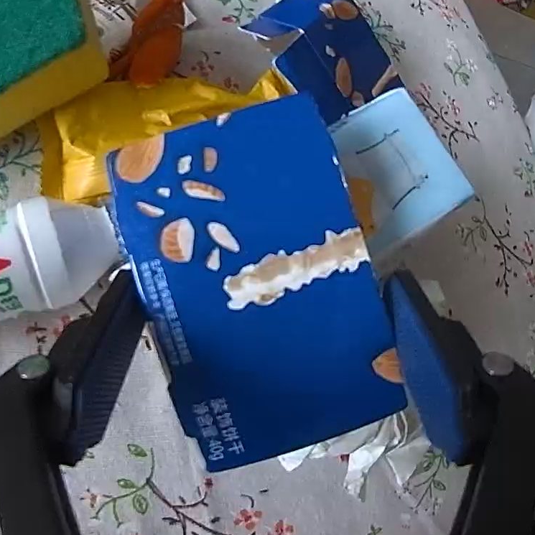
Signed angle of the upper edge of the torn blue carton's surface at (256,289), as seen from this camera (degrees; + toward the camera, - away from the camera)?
4
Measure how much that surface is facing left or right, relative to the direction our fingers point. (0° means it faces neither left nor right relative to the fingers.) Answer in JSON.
{"direction": "right", "degrees": 1}
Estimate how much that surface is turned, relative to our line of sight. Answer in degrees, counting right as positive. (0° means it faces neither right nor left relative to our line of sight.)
1
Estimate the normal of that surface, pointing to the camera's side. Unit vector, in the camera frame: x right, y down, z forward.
x=0.04, y=0.01, z=-1.00
